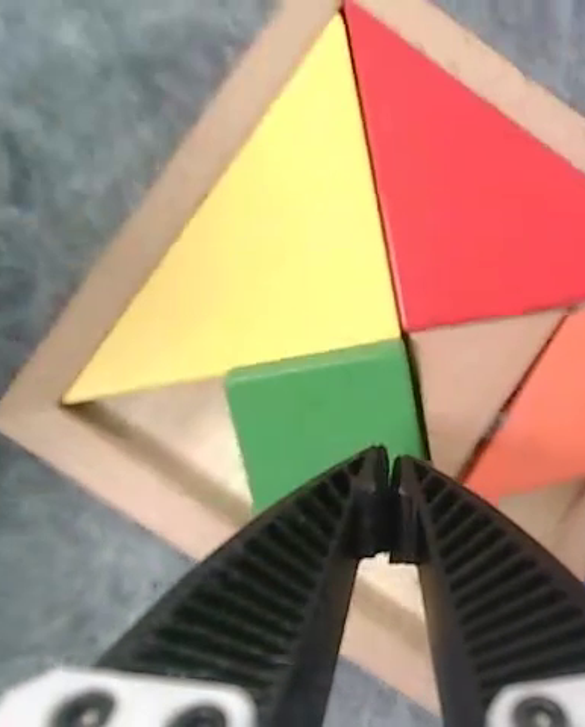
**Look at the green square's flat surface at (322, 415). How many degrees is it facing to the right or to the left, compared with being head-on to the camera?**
4° to the left

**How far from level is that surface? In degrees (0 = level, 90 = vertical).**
5°

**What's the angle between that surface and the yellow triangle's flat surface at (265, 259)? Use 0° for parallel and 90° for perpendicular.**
6°

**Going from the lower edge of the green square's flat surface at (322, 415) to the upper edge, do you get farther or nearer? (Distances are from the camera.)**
Nearer

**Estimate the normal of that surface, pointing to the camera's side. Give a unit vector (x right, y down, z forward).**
(-0.11, 0.13, -0.99)

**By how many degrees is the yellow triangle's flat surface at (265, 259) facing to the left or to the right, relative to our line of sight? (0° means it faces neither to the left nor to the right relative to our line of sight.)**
9° to the left

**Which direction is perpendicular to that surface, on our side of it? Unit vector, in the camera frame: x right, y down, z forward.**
(-0.12, 0.03, -0.99)

